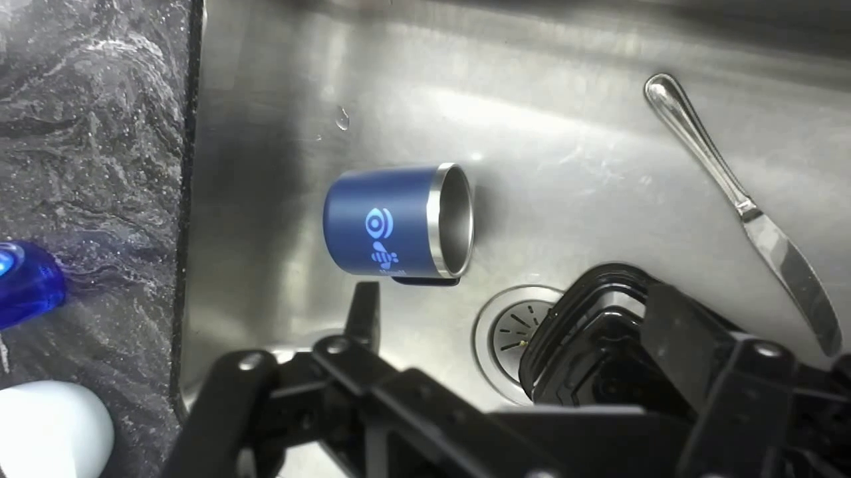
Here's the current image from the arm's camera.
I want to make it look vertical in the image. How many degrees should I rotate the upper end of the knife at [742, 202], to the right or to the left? Turn it to the right by 36°
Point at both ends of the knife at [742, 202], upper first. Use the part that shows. [651, 76] and [850, 350]
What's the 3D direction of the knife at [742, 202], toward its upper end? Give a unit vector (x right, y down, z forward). (-0.56, -0.82, 0.05)
